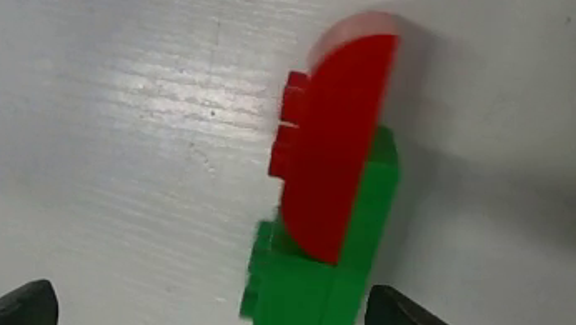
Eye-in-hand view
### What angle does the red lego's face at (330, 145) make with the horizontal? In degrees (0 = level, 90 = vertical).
4 degrees.

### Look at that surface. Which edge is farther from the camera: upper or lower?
The lower edge.

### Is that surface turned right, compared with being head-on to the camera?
No.

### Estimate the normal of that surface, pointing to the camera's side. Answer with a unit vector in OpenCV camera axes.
[-0.21, 0.29, -0.93]

